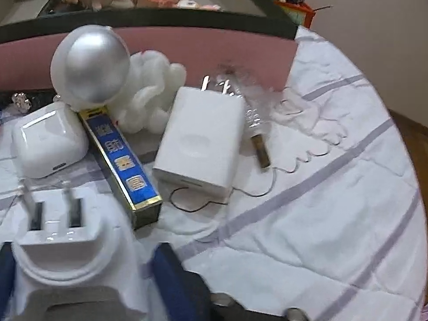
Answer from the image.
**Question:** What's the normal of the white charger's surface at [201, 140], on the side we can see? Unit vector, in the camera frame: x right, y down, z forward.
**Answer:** [0.00, -0.34, -0.94]

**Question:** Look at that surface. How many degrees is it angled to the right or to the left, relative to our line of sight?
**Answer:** To the left by 3°.

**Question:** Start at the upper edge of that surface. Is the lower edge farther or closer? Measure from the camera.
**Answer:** Closer.

